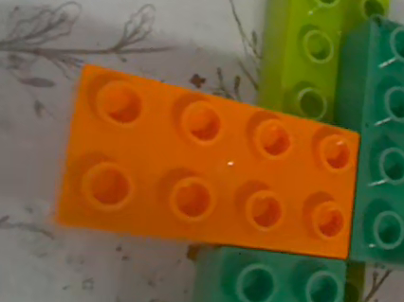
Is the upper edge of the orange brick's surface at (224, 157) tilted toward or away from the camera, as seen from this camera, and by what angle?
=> 7 degrees away from the camera
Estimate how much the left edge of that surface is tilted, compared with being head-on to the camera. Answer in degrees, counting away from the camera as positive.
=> -15
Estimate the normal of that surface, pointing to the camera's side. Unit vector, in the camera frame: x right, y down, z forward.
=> x=0.22, y=-0.13, z=-0.97
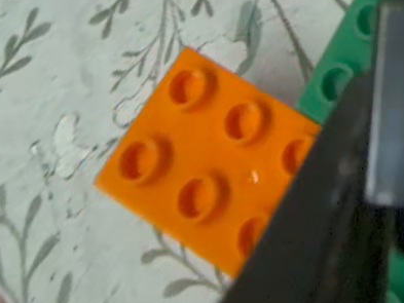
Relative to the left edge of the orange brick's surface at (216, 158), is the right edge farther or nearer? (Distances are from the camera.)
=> nearer
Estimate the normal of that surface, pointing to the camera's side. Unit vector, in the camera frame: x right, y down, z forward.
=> x=-0.20, y=-0.13, z=-0.97
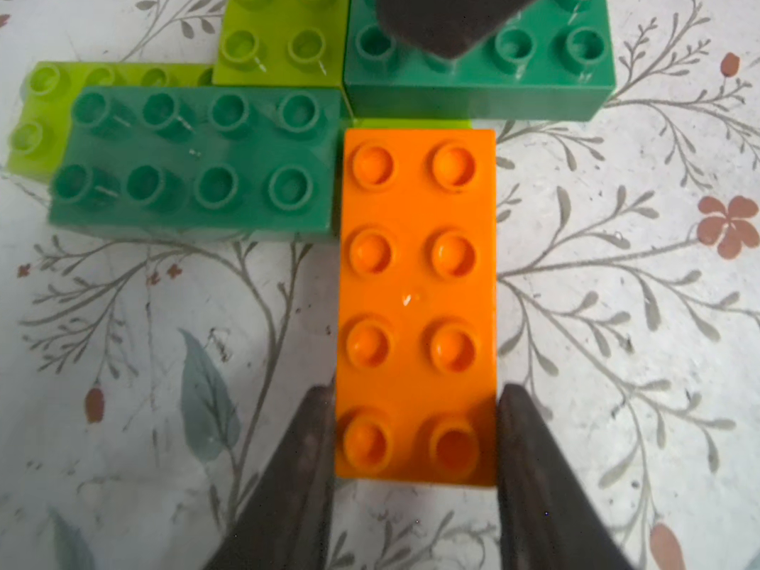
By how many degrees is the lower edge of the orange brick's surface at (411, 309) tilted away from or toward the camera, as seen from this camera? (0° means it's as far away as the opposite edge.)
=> 7 degrees away from the camera
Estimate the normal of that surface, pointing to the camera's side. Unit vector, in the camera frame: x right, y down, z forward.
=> x=-0.16, y=0.08, z=-0.98
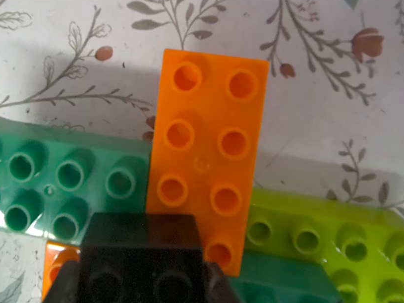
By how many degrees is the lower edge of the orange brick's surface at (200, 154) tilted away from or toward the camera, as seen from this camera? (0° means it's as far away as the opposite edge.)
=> 14 degrees away from the camera
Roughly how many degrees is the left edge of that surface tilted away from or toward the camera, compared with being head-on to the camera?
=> 5 degrees toward the camera
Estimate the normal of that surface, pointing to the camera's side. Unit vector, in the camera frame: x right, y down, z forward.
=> x=0.09, y=0.24, z=-0.97
